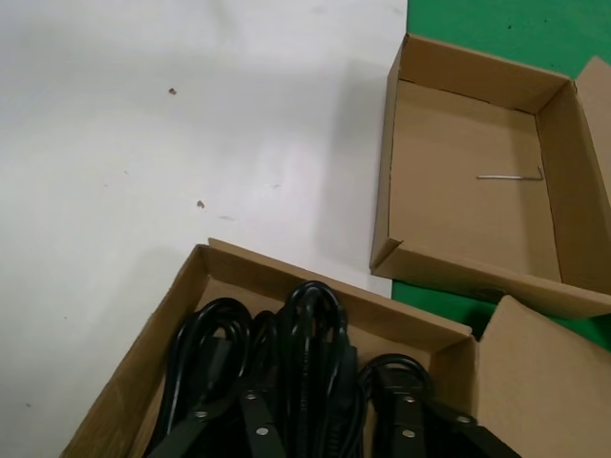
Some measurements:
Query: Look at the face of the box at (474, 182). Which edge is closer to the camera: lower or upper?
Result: Lower
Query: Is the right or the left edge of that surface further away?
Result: Right
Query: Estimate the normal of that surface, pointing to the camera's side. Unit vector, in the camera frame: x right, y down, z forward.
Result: [0.15, -0.43, -0.89]
